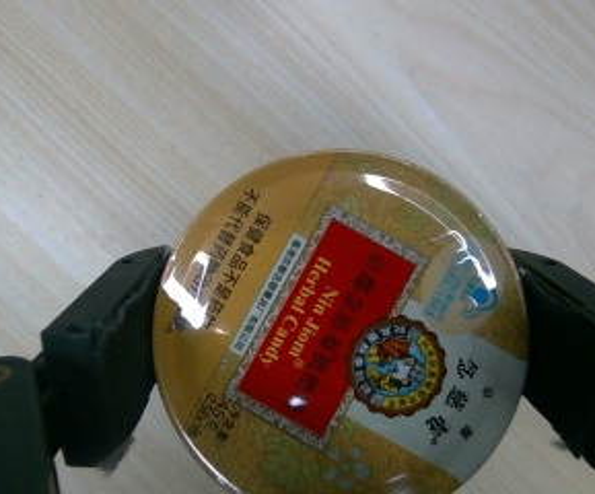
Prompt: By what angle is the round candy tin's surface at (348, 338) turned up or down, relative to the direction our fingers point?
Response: up by 20°

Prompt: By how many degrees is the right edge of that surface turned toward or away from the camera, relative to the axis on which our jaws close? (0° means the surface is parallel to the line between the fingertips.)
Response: 0°

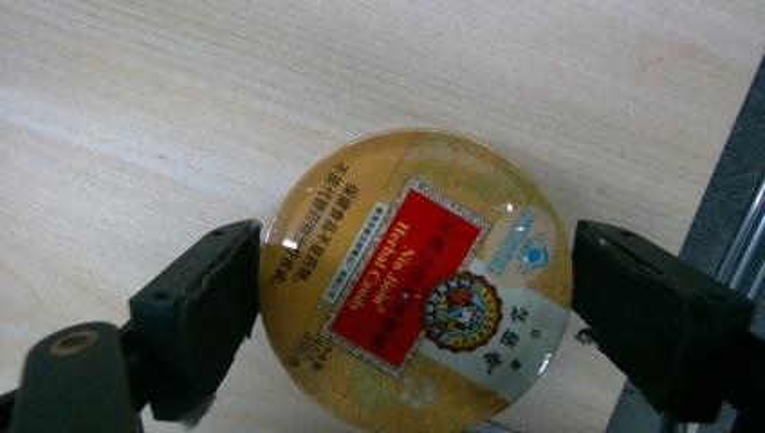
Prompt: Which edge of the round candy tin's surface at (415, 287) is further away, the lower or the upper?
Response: lower

